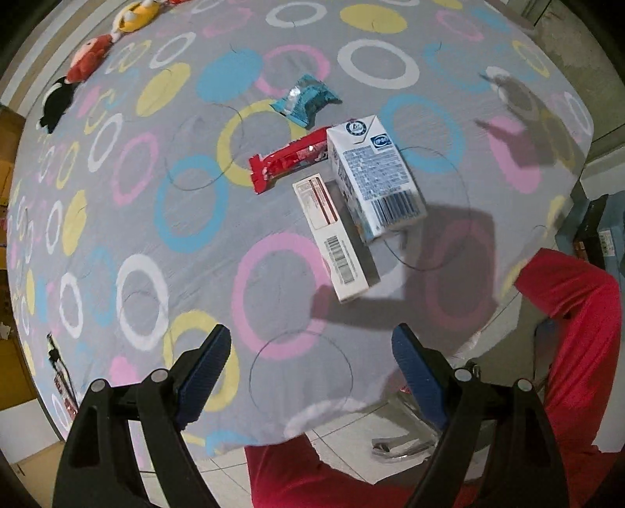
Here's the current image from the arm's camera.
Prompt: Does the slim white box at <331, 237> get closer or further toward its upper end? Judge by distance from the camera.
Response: further

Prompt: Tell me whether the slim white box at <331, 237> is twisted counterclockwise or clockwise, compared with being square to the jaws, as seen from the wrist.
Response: counterclockwise

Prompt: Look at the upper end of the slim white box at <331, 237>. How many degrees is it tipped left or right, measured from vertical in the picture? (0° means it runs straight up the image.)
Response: 23° left

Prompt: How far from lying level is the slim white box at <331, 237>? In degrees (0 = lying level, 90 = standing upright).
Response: 2°

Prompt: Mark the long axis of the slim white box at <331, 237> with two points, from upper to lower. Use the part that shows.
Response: <305, 178> and <355, 297>

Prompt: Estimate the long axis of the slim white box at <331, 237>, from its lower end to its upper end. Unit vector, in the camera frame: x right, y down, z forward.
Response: x=-0.37, y=-0.92, z=0.15

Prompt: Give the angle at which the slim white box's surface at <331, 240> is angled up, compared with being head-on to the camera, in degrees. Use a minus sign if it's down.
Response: 9

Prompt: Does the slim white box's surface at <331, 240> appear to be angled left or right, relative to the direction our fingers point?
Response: left

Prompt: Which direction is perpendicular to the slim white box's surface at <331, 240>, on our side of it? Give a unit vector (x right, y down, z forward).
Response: x=-0.15, y=-0.10, z=-0.98

